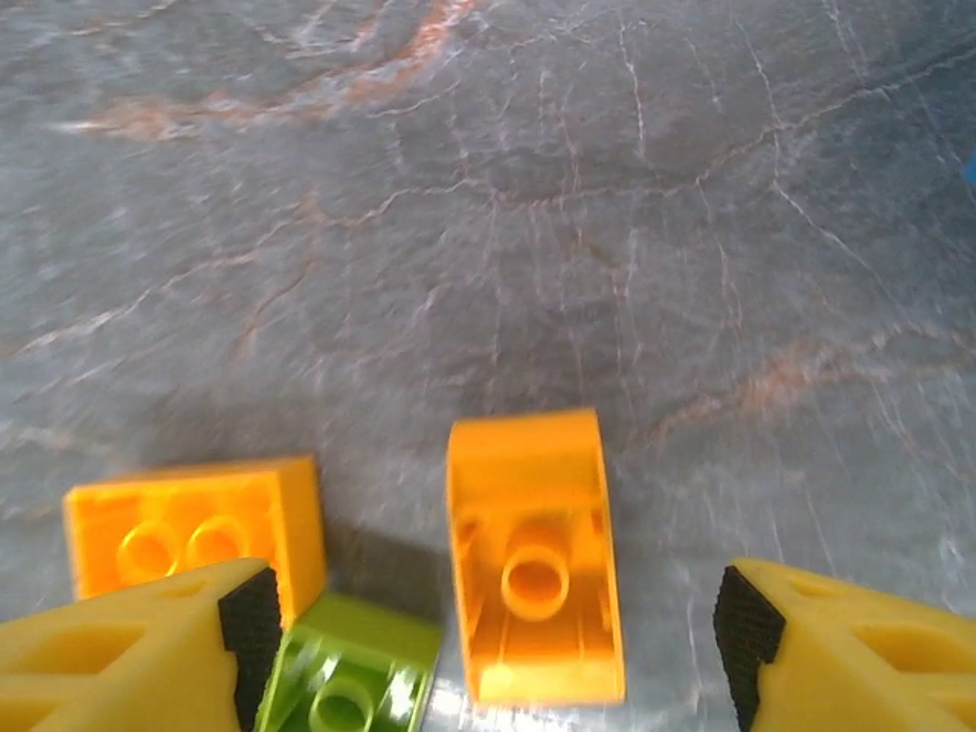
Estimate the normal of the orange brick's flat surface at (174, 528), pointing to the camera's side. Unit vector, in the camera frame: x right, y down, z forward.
[-0.12, -0.07, -0.99]
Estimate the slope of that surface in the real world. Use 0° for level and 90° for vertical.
6 degrees
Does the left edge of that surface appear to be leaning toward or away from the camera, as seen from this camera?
away from the camera
